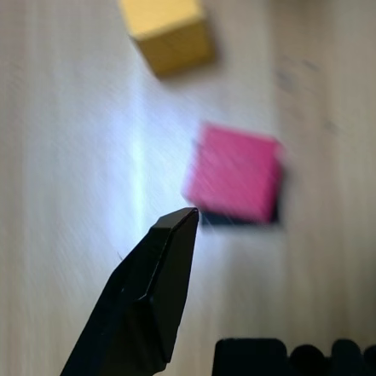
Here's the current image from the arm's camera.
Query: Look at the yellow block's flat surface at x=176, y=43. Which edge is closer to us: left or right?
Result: Left.
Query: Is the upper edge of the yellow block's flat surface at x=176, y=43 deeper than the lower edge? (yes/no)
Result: No.
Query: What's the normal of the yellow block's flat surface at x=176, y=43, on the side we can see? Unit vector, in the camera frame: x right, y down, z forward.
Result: x=0.30, y=0.91, z=-0.28
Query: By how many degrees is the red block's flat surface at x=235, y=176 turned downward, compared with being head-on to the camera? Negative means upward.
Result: -12
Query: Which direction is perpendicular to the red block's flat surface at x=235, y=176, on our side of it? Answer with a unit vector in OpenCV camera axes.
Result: x=-0.22, y=-0.17, z=-0.96
